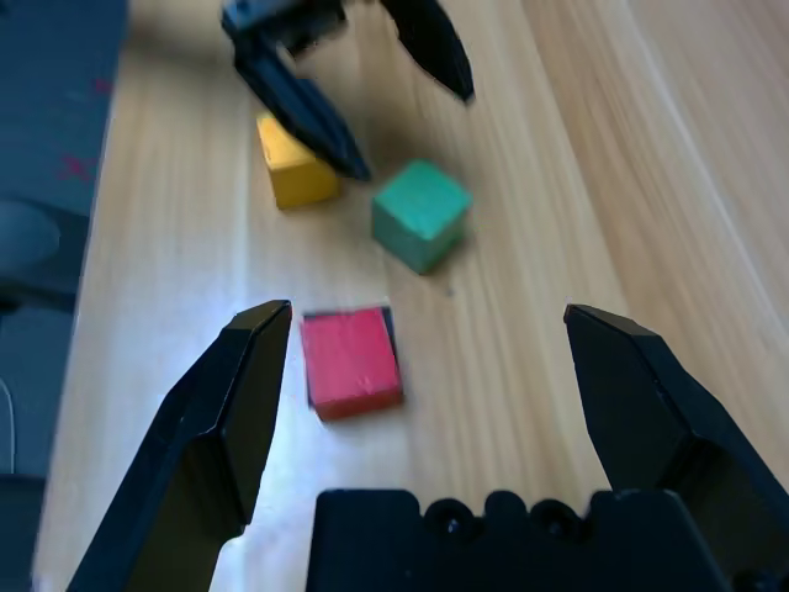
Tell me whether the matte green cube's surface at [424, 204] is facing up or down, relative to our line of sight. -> Up.
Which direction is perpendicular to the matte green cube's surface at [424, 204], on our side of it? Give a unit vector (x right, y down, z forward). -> (0.07, -0.43, -0.90)
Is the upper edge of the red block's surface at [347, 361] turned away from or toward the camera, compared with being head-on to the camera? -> Away.
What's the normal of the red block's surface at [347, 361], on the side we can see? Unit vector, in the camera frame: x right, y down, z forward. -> (0.05, -0.38, -0.92)
